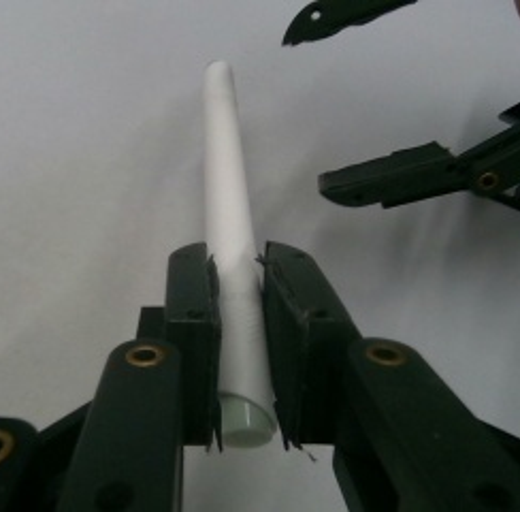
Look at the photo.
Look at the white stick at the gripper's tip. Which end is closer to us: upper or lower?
Lower.
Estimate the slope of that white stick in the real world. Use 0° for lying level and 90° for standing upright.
5°.
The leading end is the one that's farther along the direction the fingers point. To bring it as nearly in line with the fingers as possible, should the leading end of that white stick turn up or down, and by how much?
Turn it down by 33°.
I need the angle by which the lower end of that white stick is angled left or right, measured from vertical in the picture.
Right by 5°.
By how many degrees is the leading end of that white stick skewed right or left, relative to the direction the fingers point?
Left by 1°.
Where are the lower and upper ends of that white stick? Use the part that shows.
<251, 447> and <215, 62>
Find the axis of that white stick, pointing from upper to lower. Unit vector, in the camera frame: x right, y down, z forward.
[0.11, 0.78, -0.62]
